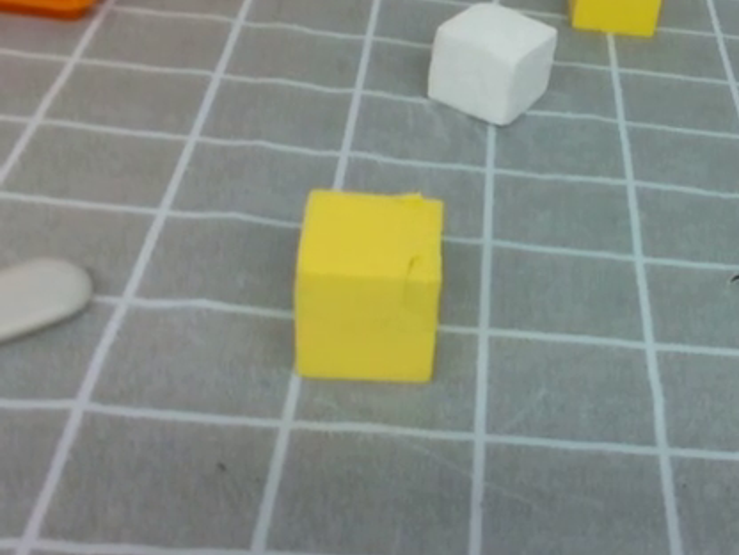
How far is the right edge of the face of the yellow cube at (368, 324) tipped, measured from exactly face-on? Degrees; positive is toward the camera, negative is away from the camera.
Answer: 4
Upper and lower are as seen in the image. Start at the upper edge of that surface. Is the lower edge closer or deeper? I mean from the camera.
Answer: deeper
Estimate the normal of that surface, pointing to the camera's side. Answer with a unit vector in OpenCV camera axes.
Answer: (-0.05, 0.63, -0.77)
